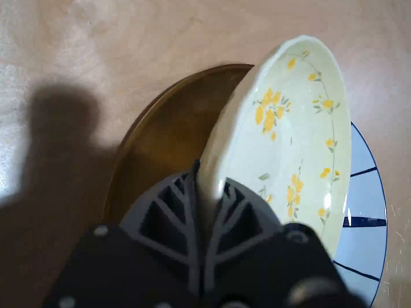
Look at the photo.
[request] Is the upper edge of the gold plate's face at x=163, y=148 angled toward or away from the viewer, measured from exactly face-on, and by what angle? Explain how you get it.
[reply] Normal (right, down, forward): x=0.65, y=0.10, z=-0.75
Result: 7° toward the viewer
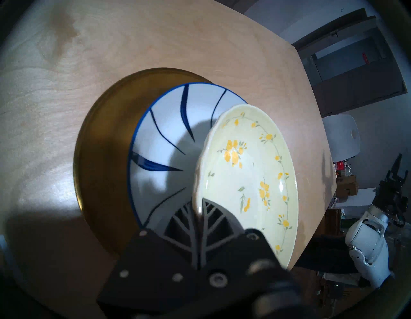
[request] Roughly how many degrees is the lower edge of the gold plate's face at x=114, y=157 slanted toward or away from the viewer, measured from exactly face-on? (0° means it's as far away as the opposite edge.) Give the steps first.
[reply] Normal (right, down, forward): x=0.58, y=-0.12, z=-0.80
Result: 7° toward the viewer
